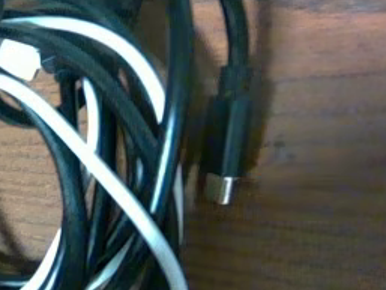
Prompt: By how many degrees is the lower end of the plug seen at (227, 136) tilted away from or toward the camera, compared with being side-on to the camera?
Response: 3° toward

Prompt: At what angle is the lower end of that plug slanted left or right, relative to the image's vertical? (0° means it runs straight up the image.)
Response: 7° left

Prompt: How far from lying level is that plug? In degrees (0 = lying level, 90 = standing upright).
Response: 8°

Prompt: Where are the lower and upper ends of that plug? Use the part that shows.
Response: (219, 203) and (236, 66)

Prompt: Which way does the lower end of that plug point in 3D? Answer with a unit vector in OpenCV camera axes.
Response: [-0.09, 1.00, -0.04]

